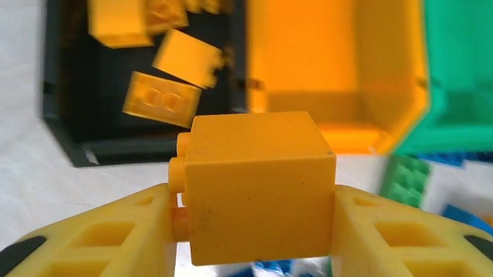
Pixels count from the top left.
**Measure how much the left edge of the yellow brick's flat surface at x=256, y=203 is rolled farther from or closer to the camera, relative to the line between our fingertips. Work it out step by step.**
Normal (right, down, forward): x=0.05, y=0.43, z=-0.90
Line between the fingertips: x=1.00, y=-0.01, z=-0.02
Result: 4° closer

